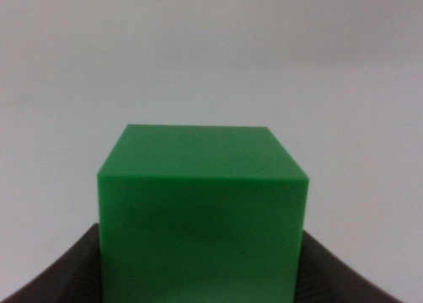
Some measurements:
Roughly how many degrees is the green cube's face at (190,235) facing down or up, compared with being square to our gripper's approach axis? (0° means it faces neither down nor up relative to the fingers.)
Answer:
Up by 7 degrees.
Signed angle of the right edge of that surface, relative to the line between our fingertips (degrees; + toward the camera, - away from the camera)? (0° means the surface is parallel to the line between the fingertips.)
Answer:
0
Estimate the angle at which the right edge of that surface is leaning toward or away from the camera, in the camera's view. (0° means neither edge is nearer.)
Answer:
Away by 2 degrees.
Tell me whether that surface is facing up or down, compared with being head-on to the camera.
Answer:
Down.
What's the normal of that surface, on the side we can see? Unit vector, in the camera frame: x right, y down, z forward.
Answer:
(0.09, 0.23, -0.97)
